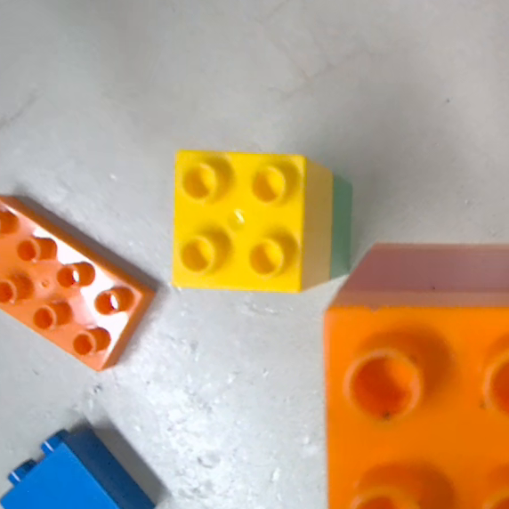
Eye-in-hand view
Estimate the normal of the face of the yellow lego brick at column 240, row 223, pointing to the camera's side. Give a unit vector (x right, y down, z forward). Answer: [-0.26, 0.01, -0.96]
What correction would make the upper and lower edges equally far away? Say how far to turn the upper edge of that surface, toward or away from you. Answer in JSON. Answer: {"turn": "toward", "degrees": 2}
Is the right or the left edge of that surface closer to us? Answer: right
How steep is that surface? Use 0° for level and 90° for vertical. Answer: 2 deg
